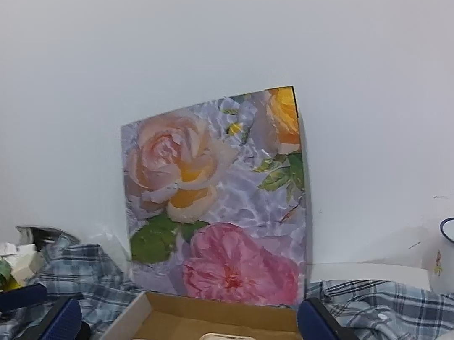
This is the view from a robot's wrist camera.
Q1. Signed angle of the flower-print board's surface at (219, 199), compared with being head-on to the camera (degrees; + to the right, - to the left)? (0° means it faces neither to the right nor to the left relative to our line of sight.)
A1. -23

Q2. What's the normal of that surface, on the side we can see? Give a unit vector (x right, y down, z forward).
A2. (-0.37, -0.05, -0.93)

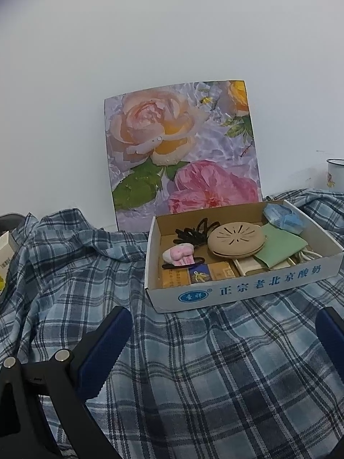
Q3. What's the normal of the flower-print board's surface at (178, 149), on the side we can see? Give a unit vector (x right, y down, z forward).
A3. (-0.04, 0.14, -0.99)

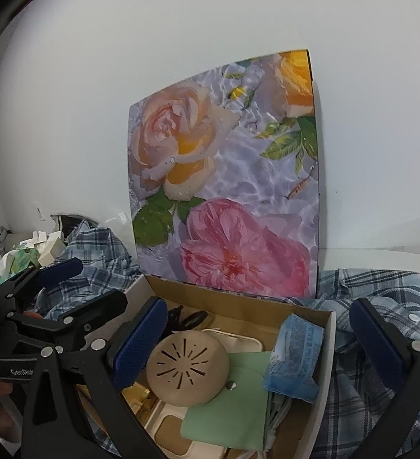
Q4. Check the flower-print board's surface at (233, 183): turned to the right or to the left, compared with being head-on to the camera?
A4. left

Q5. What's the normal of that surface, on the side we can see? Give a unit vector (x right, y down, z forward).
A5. (-0.54, 0.20, -0.82)

